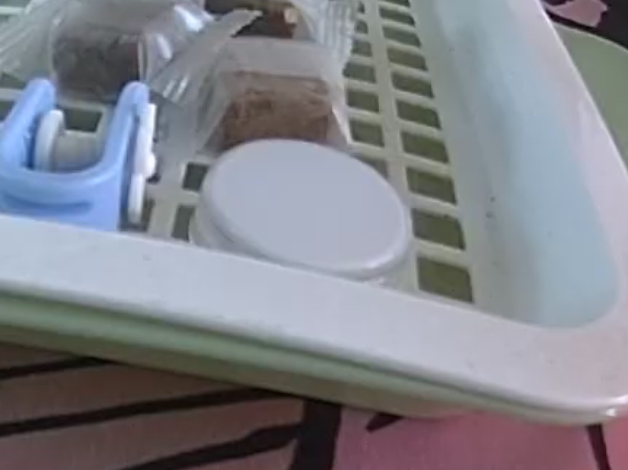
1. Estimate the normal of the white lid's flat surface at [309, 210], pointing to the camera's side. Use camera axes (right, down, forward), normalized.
[0.22, -0.76, -0.62]
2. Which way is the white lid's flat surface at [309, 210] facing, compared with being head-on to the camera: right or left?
right
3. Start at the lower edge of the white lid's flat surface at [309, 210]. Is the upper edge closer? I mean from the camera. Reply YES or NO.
NO
